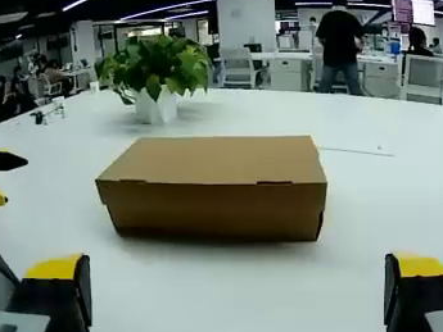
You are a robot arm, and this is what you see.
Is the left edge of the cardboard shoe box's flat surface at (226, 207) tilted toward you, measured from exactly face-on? no
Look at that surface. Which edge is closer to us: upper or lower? the upper edge
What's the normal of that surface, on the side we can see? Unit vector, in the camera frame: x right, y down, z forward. [-0.16, 0.48, -0.86]
